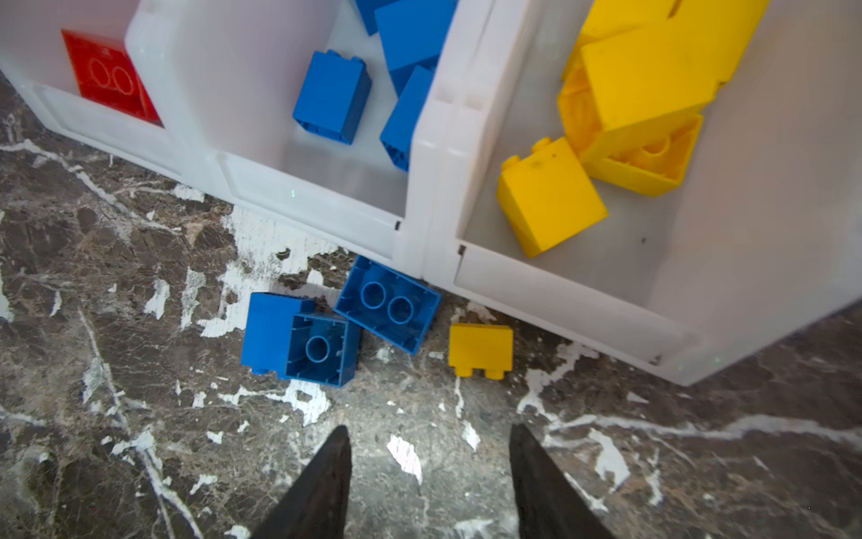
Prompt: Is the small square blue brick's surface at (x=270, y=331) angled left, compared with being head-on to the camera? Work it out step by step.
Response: Normal (right, down, forward): [-0.14, -0.07, -0.99]
Result: Yes.

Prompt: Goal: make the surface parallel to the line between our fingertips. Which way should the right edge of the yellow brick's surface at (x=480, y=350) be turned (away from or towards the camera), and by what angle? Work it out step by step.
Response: Normal (right, down, forward): [-0.15, -0.01, -0.99]
Line between the fingertips: [1.00, 0.00, 0.02]
Result: Turn it 10° away from the camera.

